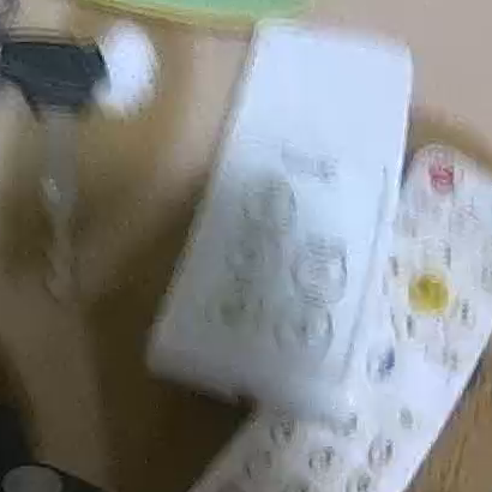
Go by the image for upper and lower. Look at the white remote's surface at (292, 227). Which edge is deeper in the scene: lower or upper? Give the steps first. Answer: Normal (right, down, forward): x=0.04, y=-0.49, z=-0.87
Result: the upper edge
